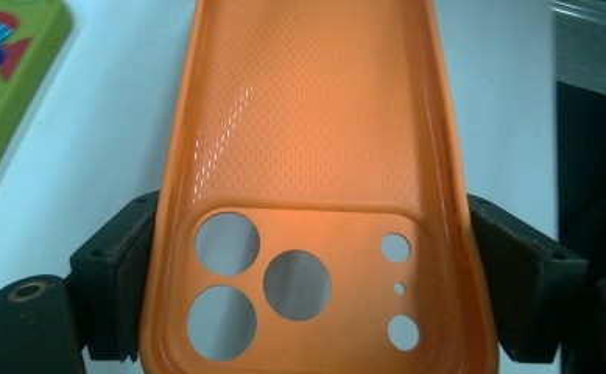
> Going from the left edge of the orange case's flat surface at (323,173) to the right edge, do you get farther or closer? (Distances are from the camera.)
Farther.
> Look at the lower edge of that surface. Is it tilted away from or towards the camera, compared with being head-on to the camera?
Towards the camera.
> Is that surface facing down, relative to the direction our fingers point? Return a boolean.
False
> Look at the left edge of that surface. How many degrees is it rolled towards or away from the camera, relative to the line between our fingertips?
0 deg.
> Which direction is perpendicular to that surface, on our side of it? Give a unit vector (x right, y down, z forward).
(0.08, -0.36, -0.93)
